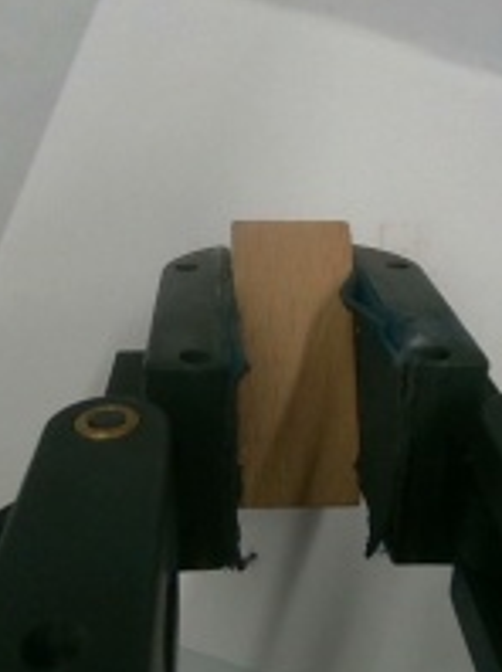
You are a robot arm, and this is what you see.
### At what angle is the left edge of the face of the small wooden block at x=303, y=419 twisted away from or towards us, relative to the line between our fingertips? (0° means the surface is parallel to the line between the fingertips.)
towards by 2°

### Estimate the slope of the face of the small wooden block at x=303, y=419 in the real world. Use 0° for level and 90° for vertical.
11°

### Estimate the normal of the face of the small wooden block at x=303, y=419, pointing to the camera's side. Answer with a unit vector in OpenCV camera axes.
x=0.04, y=-0.02, z=-1.00

